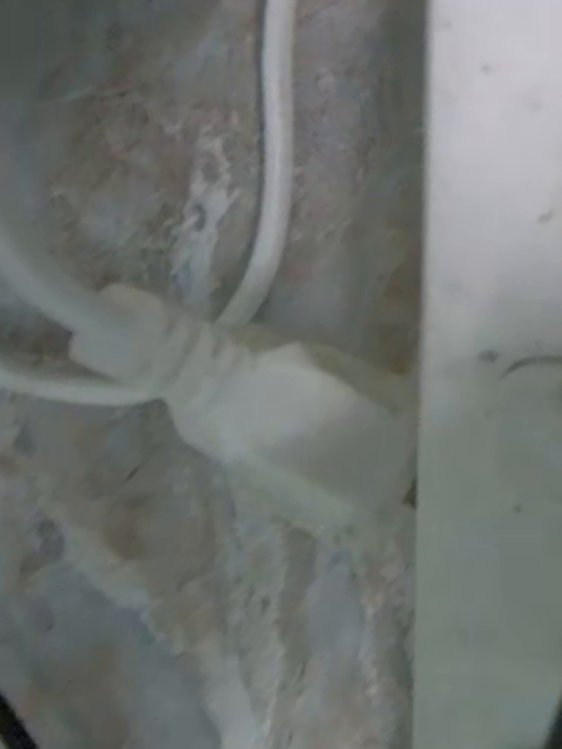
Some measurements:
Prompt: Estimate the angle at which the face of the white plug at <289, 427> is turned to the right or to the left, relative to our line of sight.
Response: To the left by 34°.

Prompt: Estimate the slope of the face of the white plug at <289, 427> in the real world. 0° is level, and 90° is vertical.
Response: 2°.

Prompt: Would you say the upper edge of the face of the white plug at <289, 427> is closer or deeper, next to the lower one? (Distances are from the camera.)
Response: Closer.

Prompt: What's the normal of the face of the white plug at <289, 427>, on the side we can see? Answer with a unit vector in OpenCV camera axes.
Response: [-0.54, 0.29, -0.79]

